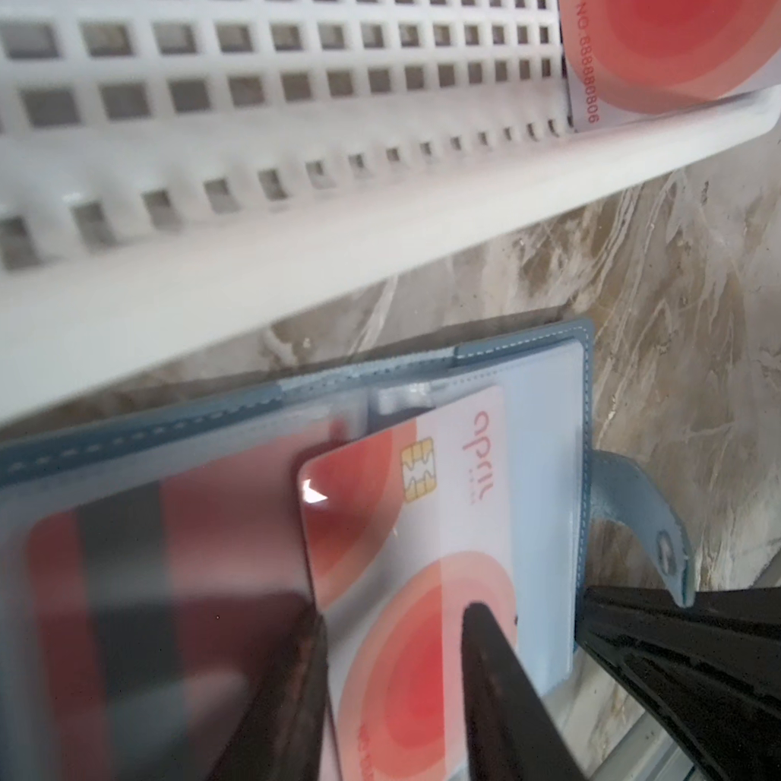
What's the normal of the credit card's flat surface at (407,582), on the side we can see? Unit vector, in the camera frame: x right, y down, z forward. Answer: [0.60, 0.13, -0.79]
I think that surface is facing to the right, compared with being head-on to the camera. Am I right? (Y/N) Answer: Y
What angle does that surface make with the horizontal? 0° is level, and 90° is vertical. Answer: 3 degrees.
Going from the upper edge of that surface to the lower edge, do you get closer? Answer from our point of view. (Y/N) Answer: N
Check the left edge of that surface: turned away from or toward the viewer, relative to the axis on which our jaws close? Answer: Toward.
